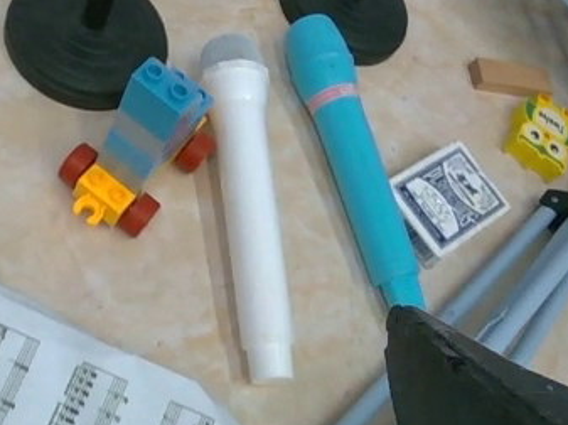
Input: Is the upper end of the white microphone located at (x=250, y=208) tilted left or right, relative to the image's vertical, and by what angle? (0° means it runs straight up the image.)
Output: 7° left.
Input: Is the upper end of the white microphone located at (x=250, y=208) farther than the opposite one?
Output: Yes.
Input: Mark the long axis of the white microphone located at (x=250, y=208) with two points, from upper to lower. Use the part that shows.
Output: (x=228, y=34) and (x=271, y=381)
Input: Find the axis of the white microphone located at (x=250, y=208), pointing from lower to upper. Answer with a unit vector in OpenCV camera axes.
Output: [-0.13, -0.93, 0.33]
